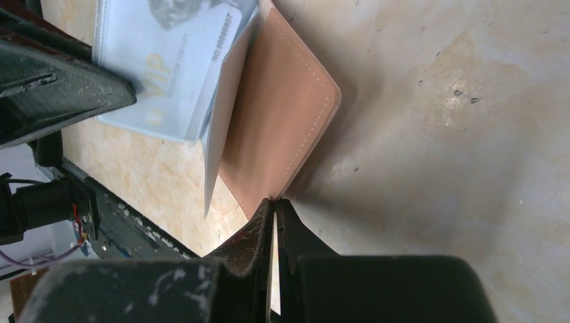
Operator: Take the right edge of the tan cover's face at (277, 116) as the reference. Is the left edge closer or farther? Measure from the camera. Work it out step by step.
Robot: Normal (right, down, forward): [-0.73, 0.10, -0.67]
Result: farther
